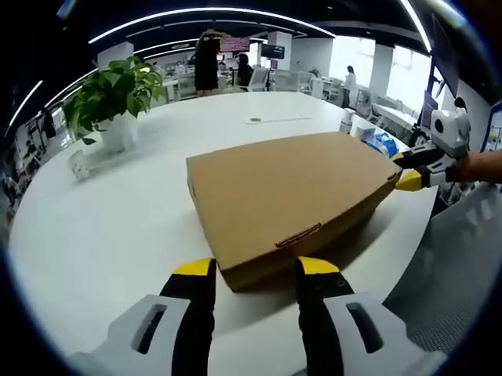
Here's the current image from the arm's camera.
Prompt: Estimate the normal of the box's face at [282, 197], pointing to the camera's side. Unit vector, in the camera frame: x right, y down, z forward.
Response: [-0.01, -0.75, -0.66]

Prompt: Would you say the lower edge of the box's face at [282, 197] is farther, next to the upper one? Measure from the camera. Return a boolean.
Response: false

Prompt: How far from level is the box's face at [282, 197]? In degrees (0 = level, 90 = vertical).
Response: 2 degrees

